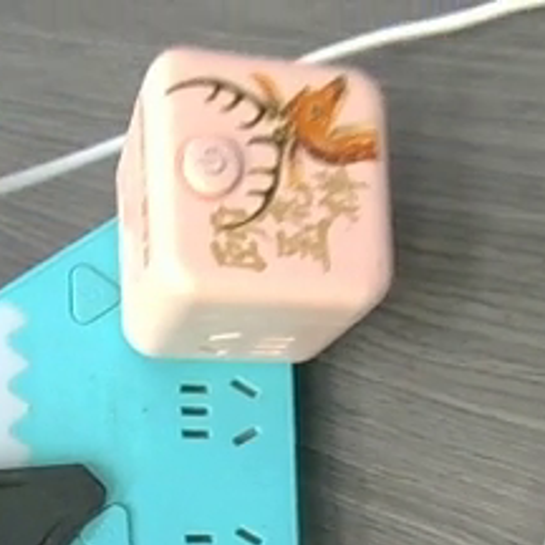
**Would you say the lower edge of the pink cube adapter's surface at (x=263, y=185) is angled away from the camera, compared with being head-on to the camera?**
no

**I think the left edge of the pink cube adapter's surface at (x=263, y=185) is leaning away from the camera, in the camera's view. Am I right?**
no

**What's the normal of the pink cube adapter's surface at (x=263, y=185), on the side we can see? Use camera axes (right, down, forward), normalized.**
[0.21, -0.27, -0.94]

